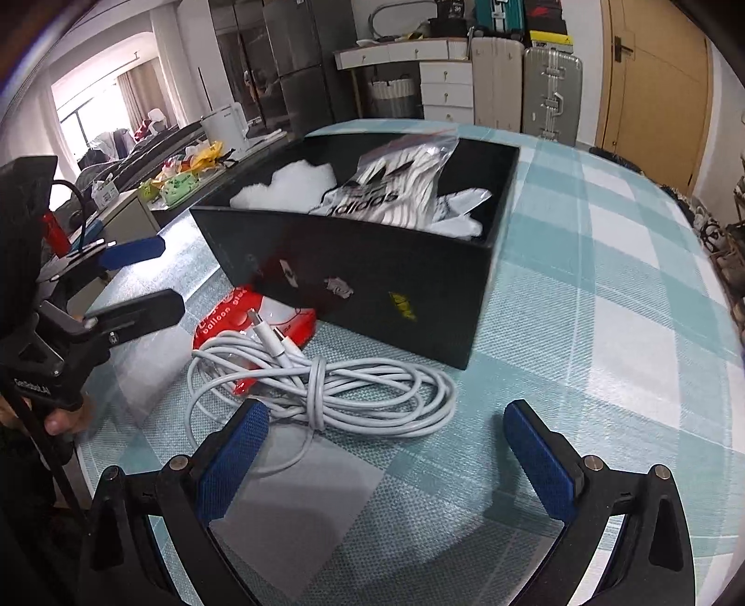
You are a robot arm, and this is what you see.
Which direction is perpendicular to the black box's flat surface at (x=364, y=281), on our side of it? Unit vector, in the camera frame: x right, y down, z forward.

x=-0.46, y=0.70, z=-0.55

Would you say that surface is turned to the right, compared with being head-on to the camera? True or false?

False

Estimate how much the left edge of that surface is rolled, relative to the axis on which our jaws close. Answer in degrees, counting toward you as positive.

-26

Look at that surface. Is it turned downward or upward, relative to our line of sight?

Downward

